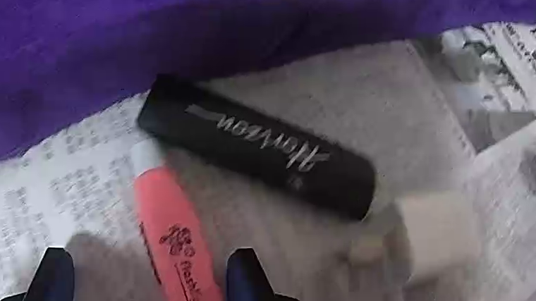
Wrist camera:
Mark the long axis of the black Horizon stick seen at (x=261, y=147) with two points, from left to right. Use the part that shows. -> (x=147, y=94) and (x=373, y=203)
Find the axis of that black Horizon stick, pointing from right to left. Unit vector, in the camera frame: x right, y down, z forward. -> [-0.90, -0.43, -0.10]
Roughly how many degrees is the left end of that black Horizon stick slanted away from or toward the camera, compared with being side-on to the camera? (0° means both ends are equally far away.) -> 5° toward
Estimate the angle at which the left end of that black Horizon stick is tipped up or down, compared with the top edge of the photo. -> 26° up
